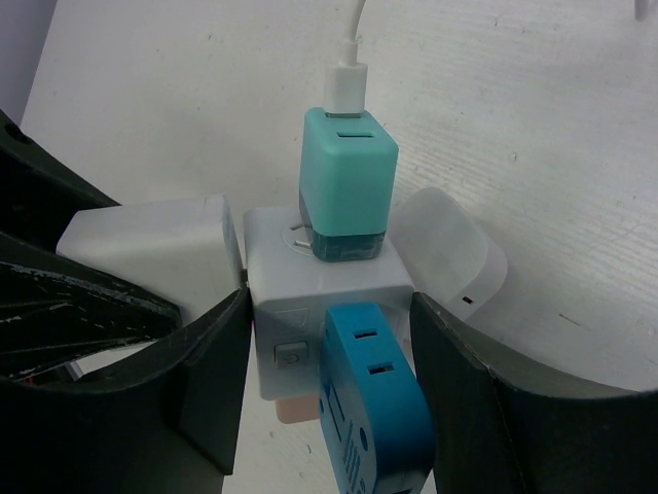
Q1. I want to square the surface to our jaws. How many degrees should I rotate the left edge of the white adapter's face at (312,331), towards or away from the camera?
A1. Turn it away from the camera by 10°.

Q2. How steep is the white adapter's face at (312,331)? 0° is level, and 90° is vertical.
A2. 55°.

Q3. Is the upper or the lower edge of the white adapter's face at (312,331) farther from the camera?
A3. Lower.

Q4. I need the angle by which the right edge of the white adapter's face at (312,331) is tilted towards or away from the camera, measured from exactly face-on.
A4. Away by 9°.

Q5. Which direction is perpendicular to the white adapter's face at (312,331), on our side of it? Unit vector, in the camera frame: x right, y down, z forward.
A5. (0.16, 0.47, -0.87)

